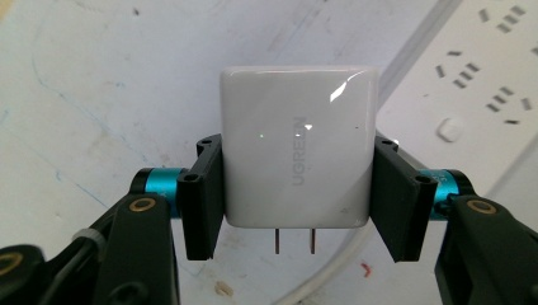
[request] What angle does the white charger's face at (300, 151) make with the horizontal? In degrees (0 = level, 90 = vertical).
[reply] 11 degrees
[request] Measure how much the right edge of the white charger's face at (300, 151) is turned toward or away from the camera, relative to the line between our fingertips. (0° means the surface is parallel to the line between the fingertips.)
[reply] toward by 2 degrees
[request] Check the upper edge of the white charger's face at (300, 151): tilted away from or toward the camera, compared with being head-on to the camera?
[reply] toward
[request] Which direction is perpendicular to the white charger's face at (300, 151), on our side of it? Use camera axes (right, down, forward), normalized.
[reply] [-0.04, 0.22, -0.97]
